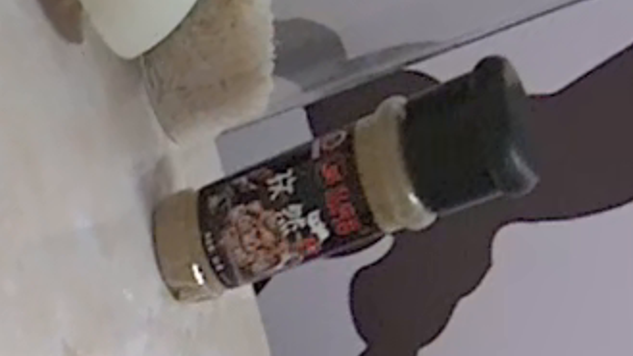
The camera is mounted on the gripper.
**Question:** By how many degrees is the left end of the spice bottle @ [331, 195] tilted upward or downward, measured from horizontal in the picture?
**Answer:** 22 degrees down

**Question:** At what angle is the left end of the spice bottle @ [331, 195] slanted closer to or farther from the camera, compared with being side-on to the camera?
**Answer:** 15 degrees farther

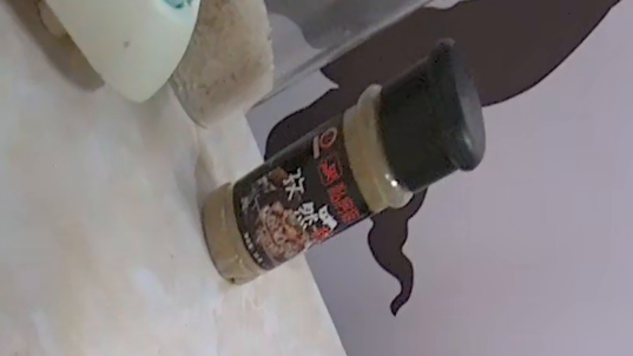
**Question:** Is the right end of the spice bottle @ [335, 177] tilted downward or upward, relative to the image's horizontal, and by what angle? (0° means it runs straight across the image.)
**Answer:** 30 degrees up

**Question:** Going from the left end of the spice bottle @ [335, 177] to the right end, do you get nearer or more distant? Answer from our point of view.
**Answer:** nearer

